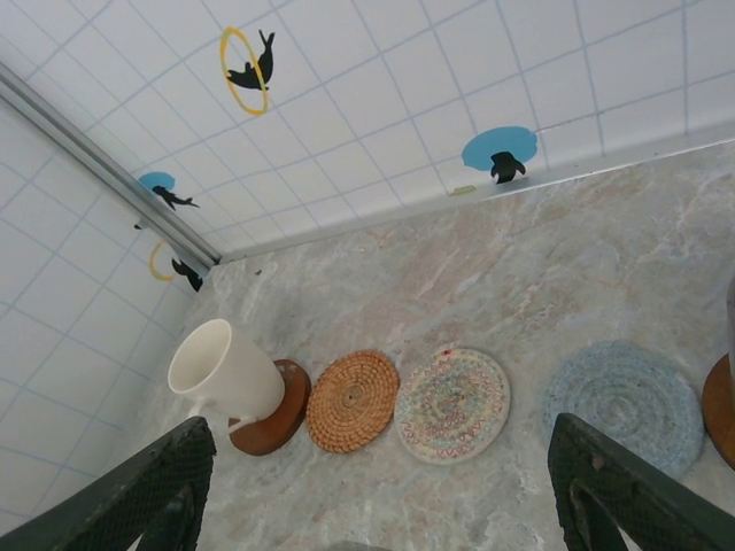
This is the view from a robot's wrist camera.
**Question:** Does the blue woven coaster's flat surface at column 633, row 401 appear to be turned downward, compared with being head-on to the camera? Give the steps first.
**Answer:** Normal (right, down, forward): (-0.52, -0.60, -0.60)
Result: Nope.

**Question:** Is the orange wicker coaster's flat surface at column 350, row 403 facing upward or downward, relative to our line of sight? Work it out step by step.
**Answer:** Normal (right, down, forward): (-0.50, -0.60, -0.62)
Result: Up.

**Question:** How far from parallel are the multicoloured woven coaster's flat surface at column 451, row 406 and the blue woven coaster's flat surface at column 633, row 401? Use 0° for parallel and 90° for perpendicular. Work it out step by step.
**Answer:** Normal (right, down, forward): (-0.53, -0.60, -0.60)
Other normal: (-0.52, -0.60, -0.60)
Result: 1 deg.

